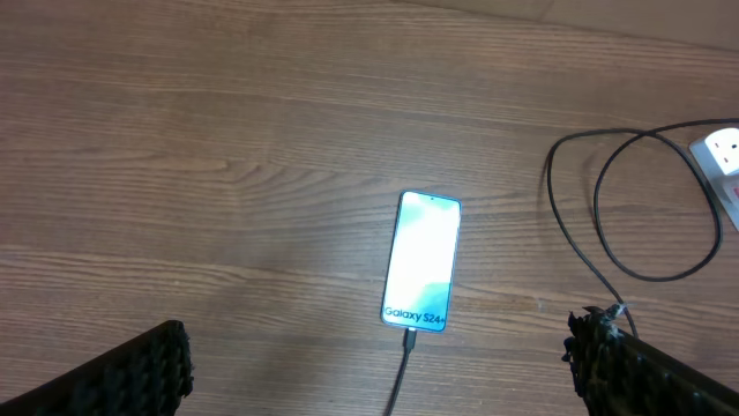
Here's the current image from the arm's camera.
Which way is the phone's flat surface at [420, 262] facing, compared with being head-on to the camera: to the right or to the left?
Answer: Right.
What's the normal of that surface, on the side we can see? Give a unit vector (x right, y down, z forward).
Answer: [0.09, -0.19, -0.98]
